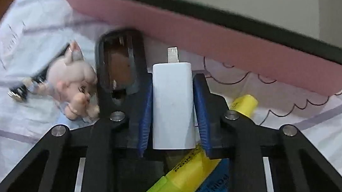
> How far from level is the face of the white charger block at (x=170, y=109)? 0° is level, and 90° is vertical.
7 deg
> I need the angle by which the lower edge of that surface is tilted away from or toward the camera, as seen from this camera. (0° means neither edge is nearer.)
3 deg toward the camera
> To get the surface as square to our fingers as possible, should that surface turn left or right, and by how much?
Turn it 8 deg right
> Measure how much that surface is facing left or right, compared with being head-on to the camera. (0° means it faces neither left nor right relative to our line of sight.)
7 deg left
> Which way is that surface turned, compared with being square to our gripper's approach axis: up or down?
Up
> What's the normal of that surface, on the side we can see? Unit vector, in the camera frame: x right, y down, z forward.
(-0.11, -0.13, -0.99)
